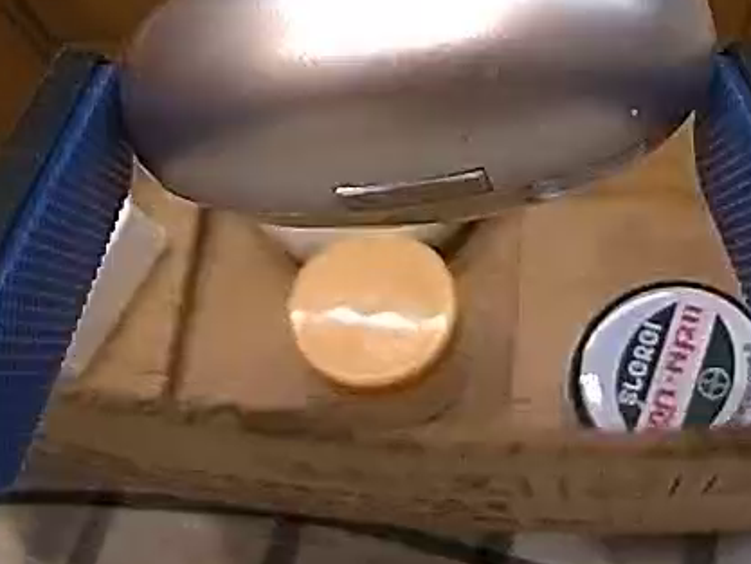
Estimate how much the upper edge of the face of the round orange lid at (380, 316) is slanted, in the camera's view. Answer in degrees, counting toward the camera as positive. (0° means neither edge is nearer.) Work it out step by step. Normal (right, down, forward): (-0.15, -0.29, -0.94)
Result: -16
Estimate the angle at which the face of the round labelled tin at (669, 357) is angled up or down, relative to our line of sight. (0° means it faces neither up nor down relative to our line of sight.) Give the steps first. Normal (right, down, forward): (-0.05, -0.35, -0.93)
Result: 17 degrees up
